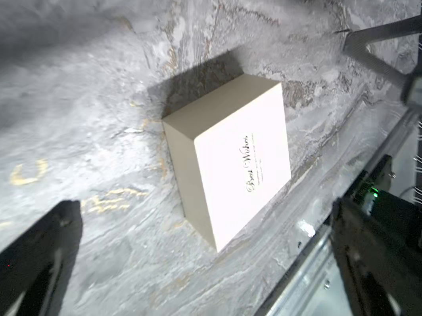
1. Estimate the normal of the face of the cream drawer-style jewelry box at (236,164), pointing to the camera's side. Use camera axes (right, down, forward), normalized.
(0.65, 0.35, -0.67)
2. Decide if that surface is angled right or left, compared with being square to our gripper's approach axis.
Right
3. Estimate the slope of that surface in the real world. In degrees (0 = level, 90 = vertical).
1 deg
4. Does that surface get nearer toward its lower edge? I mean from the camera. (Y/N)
N
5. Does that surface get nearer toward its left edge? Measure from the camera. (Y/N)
Y
